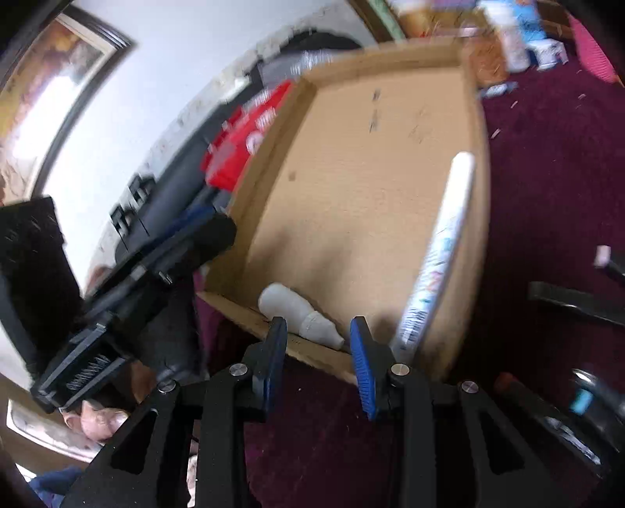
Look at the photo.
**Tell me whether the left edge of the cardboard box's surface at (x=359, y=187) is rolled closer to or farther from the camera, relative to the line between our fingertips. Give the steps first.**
Normal (right, down, forward): (-0.58, -0.32, -0.75)
Line between the fingertips: (1.00, 0.00, 0.00)
Result: Farther from the camera

